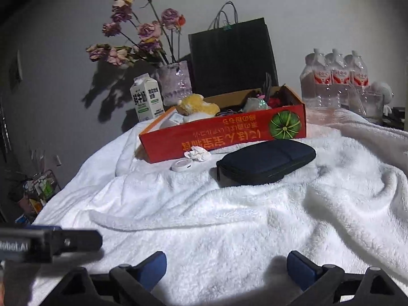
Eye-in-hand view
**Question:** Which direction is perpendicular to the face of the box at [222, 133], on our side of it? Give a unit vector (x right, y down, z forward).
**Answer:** (-0.19, 0.50, -0.84)

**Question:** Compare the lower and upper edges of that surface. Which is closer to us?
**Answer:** Upper.

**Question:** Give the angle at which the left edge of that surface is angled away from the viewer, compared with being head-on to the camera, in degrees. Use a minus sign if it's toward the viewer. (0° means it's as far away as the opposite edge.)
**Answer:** 8

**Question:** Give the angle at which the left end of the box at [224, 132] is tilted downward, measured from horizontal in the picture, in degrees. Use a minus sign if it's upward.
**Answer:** 10

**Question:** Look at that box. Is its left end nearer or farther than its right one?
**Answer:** Farther.

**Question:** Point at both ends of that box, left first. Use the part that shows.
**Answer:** [142, 150] and [307, 120]

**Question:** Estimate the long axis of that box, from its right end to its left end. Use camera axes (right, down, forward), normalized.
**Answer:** (-0.93, 0.17, 0.32)

